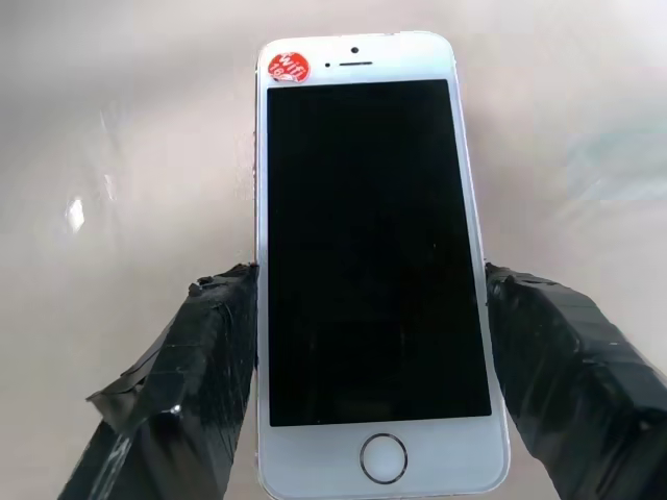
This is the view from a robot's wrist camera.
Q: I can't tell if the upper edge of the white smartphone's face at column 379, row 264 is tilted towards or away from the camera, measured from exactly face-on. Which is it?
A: away
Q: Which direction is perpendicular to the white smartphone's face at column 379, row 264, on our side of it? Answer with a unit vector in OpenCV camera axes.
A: (-0.03, -0.29, -0.96)
